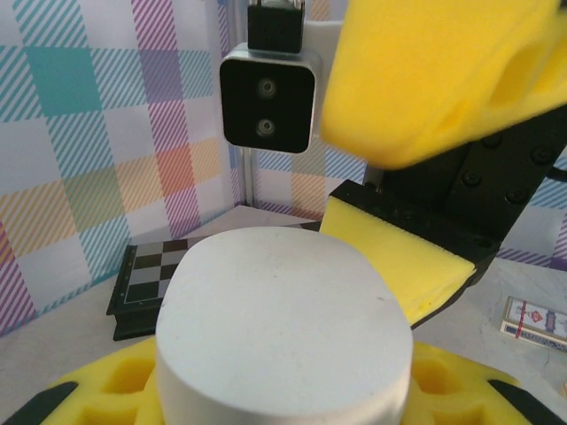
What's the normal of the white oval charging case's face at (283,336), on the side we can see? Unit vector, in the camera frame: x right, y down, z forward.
(0.07, -0.87, -0.49)
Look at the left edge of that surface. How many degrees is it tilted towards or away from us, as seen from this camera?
6° towards.
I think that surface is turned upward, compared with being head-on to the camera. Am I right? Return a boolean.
True
